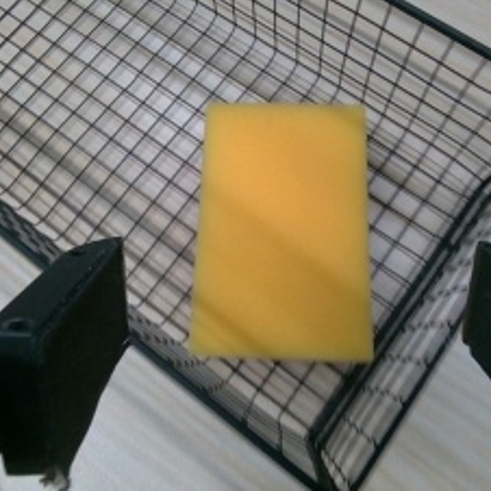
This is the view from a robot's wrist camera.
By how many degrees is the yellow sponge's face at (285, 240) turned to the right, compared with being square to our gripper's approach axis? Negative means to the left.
-3
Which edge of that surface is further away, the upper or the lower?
Upper
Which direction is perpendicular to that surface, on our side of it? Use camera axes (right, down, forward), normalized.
(-0.04, -0.24, -0.97)
